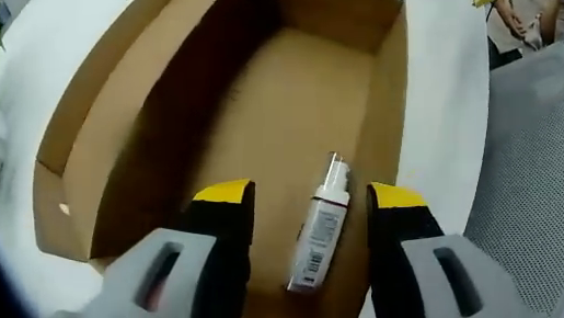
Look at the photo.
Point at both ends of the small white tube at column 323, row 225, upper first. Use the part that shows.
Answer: column 342, row 154 and column 300, row 293
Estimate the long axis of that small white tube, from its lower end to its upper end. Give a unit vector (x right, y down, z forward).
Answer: [0.33, -0.91, 0.24]
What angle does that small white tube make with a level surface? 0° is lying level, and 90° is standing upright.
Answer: 3 degrees
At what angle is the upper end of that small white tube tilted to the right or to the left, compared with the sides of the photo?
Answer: 17 degrees to the right
